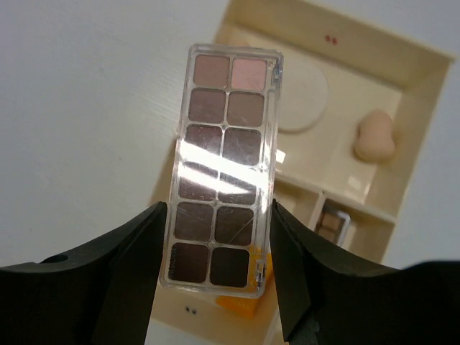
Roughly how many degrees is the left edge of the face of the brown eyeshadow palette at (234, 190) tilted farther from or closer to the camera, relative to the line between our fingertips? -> 0 deg.
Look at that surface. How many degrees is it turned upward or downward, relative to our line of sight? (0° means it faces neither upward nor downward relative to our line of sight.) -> 6 deg up.
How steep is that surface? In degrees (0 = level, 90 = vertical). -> 7 deg.
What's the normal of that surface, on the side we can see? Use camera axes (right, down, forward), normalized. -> (0.01, -0.16, -0.99)
